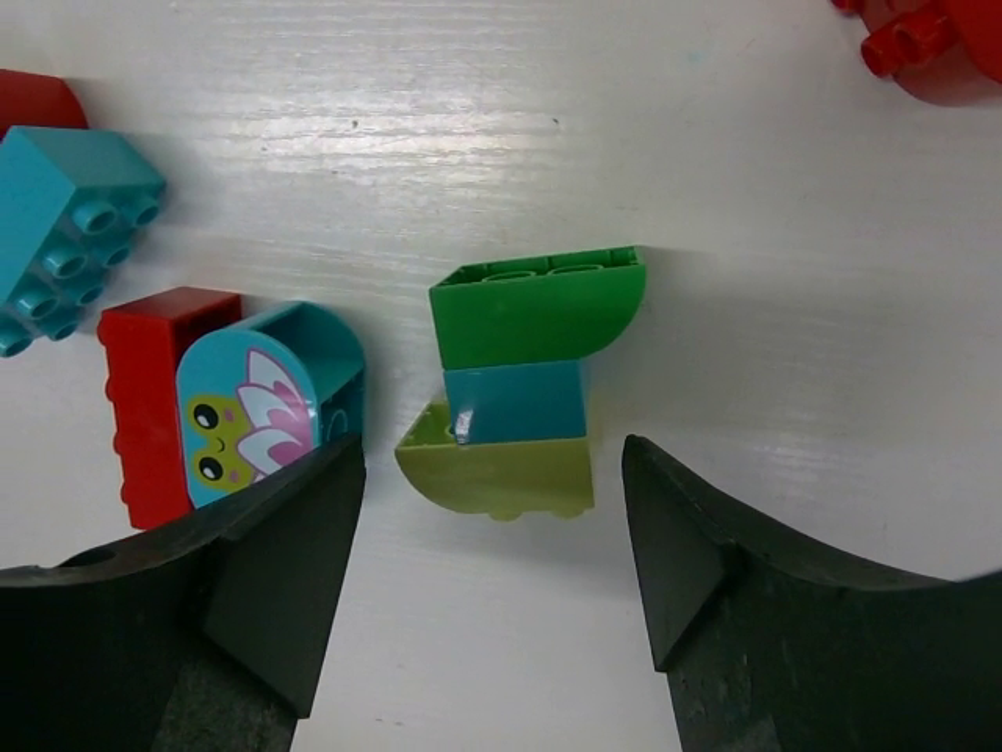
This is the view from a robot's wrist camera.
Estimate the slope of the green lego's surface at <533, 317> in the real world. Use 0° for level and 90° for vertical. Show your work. Normal (right, down, forward): x=-0.13, y=0.33, z=-0.93
Up: x=-0.16, y=0.33, z=-0.93
Result: 2 degrees
